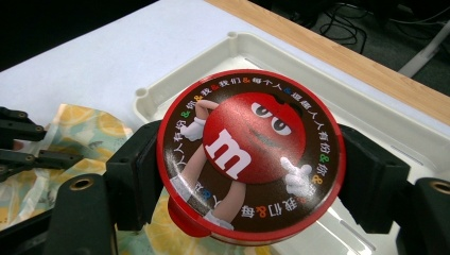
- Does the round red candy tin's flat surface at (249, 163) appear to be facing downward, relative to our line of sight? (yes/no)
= No.
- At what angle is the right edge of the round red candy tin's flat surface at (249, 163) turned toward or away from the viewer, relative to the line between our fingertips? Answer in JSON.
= {"direction": "none", "degrees": 0}
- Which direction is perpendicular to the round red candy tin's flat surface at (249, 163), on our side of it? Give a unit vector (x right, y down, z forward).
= [0.01, -0.51, -0.86]
